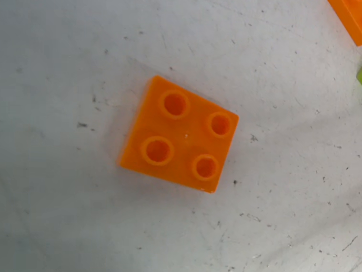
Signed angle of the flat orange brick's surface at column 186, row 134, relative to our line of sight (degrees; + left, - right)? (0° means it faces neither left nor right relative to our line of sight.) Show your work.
Normal (right, down, forward): [0.22, -0.07, -0.97]
Result: -13
